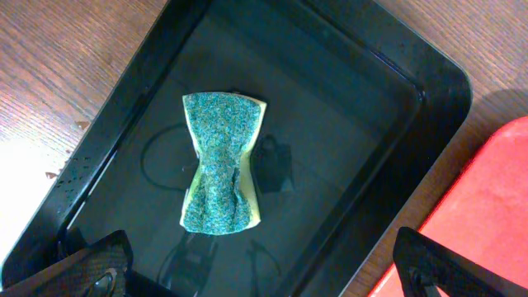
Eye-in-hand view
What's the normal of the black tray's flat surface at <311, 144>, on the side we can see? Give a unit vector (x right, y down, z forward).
(0.08, 0.11, -0.99)
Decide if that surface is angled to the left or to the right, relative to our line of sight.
to the right
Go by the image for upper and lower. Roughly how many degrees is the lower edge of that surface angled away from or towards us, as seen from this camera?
6° away from us
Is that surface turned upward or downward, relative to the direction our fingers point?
upward
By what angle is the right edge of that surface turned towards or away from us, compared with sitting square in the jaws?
5° away from us
